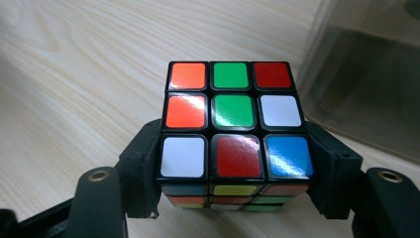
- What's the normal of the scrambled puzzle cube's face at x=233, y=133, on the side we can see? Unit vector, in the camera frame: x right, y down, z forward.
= [0.02, -0.47, -0.88]
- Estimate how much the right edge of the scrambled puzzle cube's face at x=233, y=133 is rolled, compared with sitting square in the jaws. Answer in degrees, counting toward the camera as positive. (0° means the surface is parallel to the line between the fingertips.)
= -1
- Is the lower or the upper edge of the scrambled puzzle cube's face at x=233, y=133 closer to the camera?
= lower
